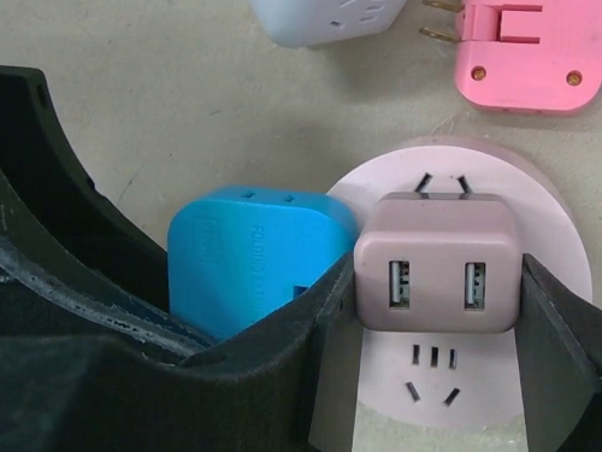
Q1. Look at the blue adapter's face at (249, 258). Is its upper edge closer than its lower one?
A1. yes

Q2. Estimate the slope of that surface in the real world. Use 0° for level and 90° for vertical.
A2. 17 degrees

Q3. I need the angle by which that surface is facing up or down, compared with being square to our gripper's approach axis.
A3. up by 36 degrees

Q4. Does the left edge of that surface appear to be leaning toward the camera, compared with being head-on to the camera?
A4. no

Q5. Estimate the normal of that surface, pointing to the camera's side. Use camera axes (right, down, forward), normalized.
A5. [-0.29, 0.28, -0.91]

